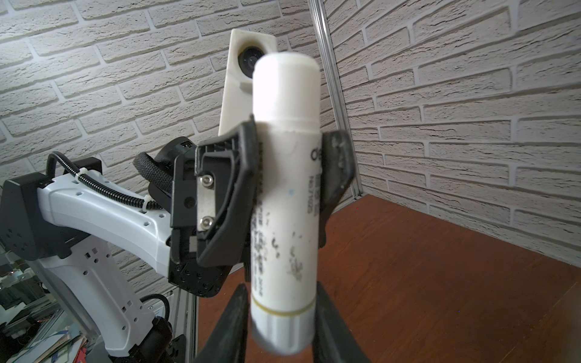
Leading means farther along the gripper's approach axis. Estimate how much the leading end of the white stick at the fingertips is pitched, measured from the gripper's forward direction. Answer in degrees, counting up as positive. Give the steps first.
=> Ends: upper (292,52); lower (281,355)
Axis, lower to upper (right, down, forward): x=0.04, y=-0.99, z=-0.16
Fingers: x=-0.06, y=-0.47, z=0.88
Result: 71
